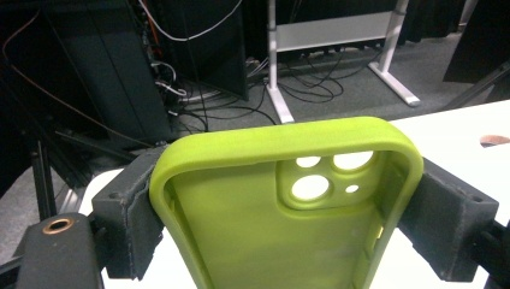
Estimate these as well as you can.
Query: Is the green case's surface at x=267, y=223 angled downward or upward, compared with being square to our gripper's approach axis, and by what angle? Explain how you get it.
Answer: Normal (right, down, forward): (0.08, 0.55, -0.83)
Fingers: (0.00, -0.30, 0.95)
Result: downward by 16°
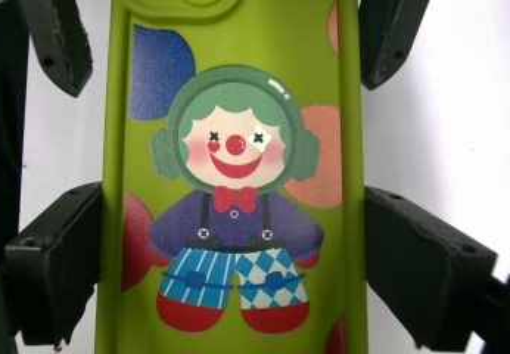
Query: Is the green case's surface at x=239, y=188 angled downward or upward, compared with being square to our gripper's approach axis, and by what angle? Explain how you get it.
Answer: Normal (right, down, forward): (0.18, -0.12, -0.98)
Fingers: (-0.17, -0.31, 0.94)
Result: upward by 25°
